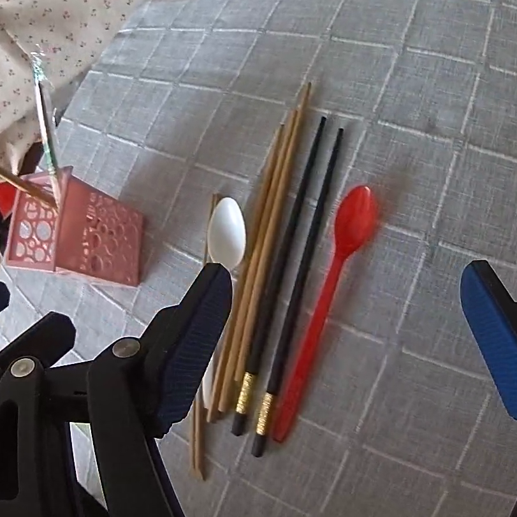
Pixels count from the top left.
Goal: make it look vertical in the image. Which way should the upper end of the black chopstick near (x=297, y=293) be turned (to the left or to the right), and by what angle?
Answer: turn it left by 15°
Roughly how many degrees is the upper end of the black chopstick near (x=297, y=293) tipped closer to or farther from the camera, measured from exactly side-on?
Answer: 0°
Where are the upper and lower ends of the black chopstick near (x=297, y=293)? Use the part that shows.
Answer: (x=342, y=128) and (x=255, y=456)
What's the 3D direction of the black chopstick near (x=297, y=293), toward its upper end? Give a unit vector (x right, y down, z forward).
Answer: (0.28, -0.96, 0.06)
